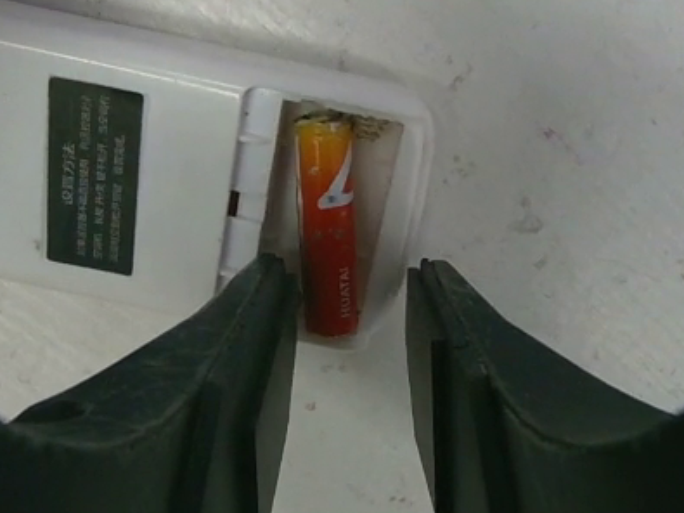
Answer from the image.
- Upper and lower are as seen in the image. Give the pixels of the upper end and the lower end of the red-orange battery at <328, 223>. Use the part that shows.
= <321, 113> and <334, 336>
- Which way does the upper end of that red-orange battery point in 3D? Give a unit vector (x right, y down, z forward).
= x=-0.05, y=-0.91, z=-0.40
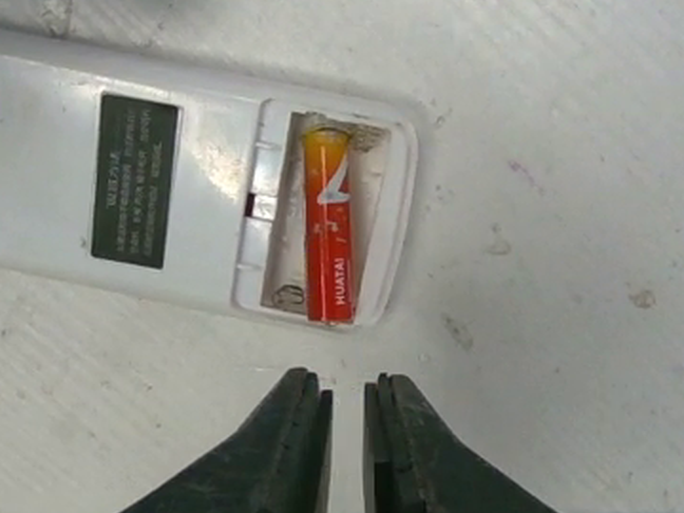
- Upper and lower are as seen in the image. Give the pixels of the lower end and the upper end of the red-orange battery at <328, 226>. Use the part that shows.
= <330, 324> and <325, 127>
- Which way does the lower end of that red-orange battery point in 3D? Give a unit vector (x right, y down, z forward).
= x=0.02, y=0.99, z=0.10
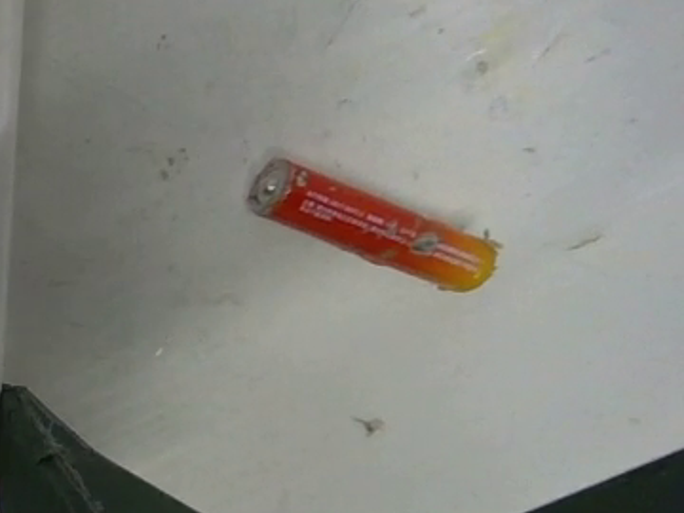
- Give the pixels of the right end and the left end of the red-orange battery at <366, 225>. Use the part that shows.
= <491, 273> and <254, 182>
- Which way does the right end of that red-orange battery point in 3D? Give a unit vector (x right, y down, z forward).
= x=0.77, y=0.34, z=0.54
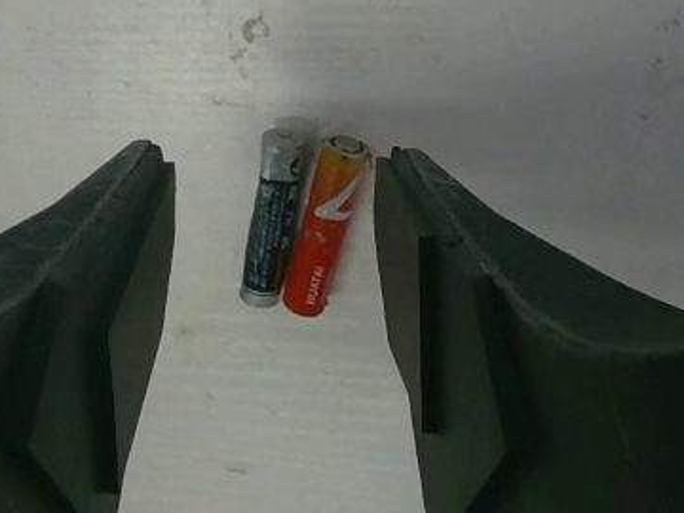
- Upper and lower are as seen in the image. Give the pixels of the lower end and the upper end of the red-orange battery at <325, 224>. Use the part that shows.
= <299, 314> and <350, 137>
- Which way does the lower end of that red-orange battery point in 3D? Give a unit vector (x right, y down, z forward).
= x=-0.27, y=0.86, z=0.44
